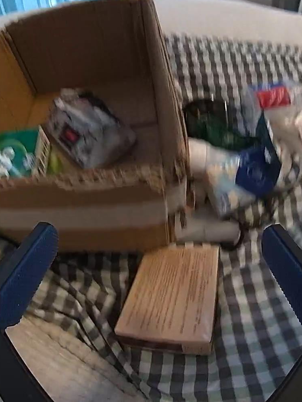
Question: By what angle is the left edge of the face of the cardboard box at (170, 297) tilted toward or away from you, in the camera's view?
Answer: 1° away

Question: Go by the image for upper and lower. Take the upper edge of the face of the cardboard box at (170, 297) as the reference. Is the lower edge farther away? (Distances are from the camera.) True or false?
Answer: false

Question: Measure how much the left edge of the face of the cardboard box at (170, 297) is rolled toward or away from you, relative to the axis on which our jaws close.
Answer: 4° away

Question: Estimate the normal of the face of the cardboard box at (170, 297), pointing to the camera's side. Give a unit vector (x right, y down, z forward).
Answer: x=-0.08, y=-0.57, z=-0.82

